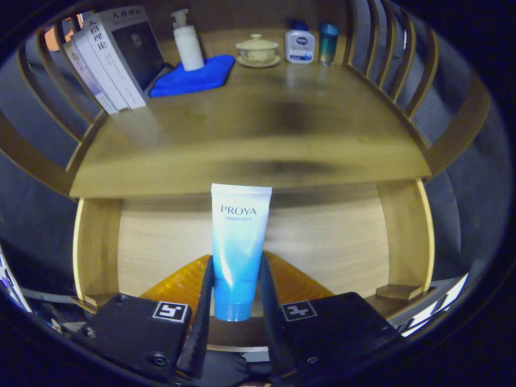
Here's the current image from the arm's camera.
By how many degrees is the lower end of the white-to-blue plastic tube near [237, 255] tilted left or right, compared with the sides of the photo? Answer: 5 degrees left
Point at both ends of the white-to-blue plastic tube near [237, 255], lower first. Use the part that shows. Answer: [231, 321] and [243, 185]
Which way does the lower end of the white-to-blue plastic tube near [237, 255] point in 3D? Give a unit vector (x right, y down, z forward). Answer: (-0.06, 1.00, -0.05)
